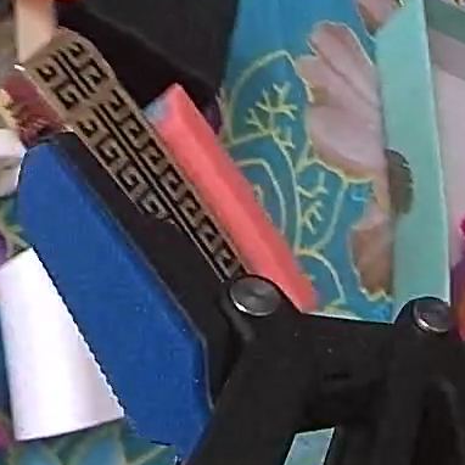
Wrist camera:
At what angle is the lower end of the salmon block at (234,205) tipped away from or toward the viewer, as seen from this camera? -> 10° away from the viewer.
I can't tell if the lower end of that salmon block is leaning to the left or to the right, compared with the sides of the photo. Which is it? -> To the right.
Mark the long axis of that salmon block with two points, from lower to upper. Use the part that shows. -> (307,312) and (155,99)
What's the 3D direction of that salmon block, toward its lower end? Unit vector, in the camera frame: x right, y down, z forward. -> (0.61, 0.77, 0.19)
